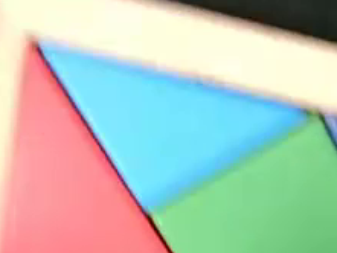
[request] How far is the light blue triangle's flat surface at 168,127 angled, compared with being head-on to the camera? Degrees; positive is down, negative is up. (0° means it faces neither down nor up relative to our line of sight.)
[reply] 7
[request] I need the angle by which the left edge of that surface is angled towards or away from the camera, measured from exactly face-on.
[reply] 5 degrees away from the camera.
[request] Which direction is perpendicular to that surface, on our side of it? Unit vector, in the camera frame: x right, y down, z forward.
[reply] [-0.08, 0.13, -0.99]
